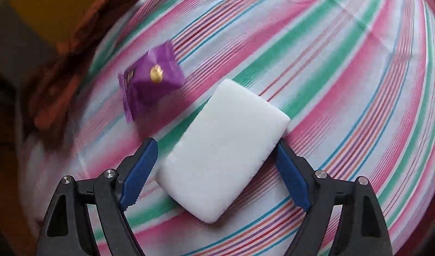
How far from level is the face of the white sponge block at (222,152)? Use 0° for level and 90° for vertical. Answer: 2°
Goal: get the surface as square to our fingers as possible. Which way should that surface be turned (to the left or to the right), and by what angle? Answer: turn it 15° right
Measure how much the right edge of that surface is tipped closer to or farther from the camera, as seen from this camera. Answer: 9° closer
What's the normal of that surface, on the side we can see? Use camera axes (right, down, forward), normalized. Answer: [-0.19, -0.12, -0.97]
